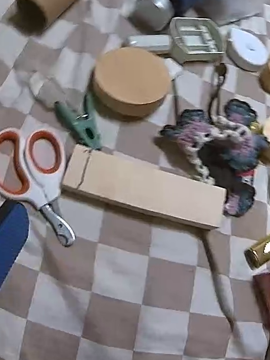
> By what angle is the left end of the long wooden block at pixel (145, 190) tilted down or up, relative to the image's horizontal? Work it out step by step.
Ends: left (67, 164); right (223, 212)
Result: 17° up
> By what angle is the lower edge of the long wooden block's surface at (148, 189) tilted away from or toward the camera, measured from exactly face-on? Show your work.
Normal (right, down, forward): [0.19, -0.25, -0.95]
Result: 13° toward
